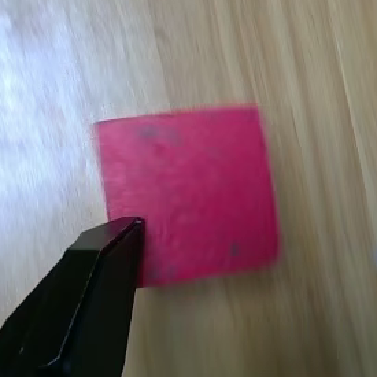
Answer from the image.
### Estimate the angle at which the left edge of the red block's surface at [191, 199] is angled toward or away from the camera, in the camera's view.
Toward the camera by 5 degrees.

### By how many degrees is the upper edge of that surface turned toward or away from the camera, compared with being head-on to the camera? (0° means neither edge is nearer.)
Away from the camera by 1 degree.

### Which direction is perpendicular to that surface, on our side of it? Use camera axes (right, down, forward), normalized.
(0.09, -0.04, -1.00)

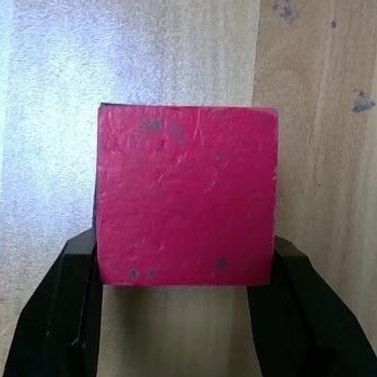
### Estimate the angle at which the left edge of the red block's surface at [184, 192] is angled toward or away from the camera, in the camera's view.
Toward the camera by 6 degrees.

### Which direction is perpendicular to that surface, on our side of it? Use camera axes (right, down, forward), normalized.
(0.12, 0.03, -0.99)

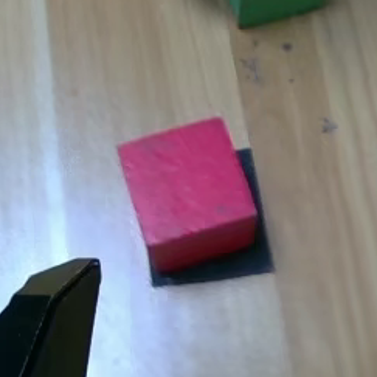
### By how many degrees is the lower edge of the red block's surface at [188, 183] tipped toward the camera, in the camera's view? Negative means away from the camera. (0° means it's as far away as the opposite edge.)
20

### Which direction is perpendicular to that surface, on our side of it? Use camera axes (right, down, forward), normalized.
(-0.03, -0.34, -0.94)

